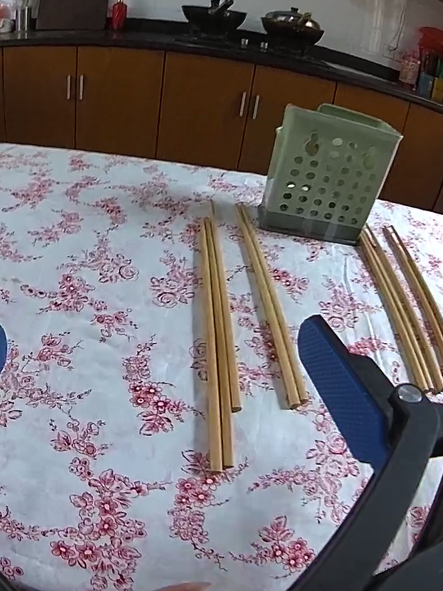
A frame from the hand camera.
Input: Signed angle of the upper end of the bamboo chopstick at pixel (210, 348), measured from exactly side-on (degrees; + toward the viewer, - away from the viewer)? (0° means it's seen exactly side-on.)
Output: -44
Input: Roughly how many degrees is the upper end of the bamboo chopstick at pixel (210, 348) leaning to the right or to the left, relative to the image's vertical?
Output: 3° left
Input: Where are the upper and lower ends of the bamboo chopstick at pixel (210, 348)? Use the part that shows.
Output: (202, 223) and (215, 471)
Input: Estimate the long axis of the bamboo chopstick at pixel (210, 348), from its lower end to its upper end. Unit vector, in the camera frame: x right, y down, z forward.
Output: [-0.08, -0.69, 0.72]
